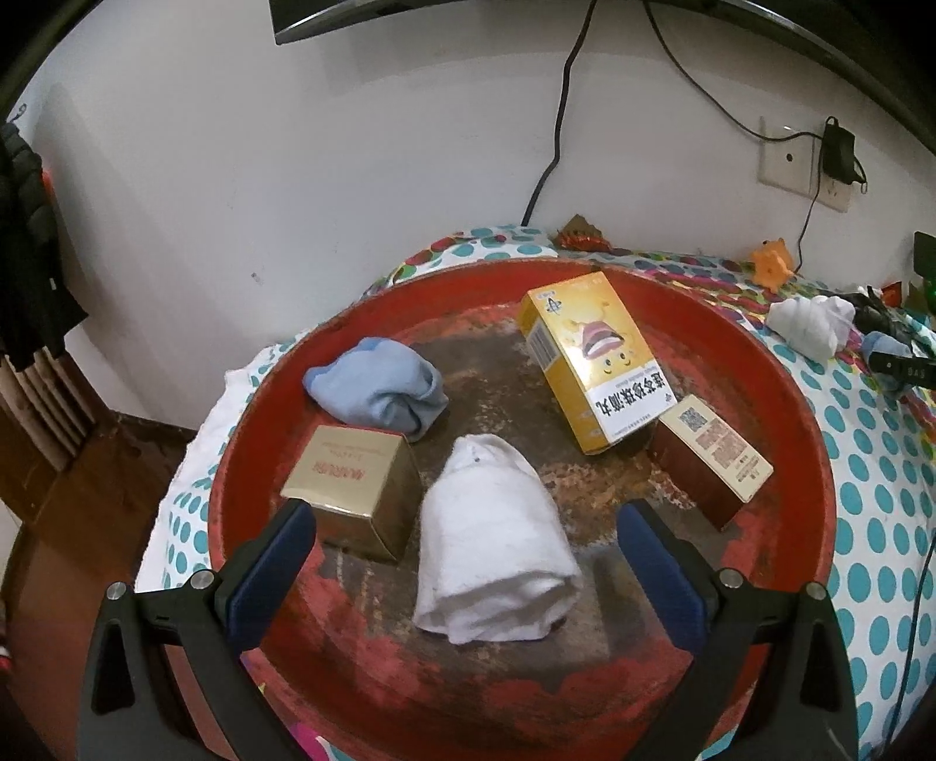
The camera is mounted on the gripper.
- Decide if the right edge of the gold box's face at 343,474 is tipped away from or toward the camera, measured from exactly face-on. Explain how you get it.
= Normal (right, down, forward): x=-0.10, y=-0.73, z=-0.67
Result: Toward the camera
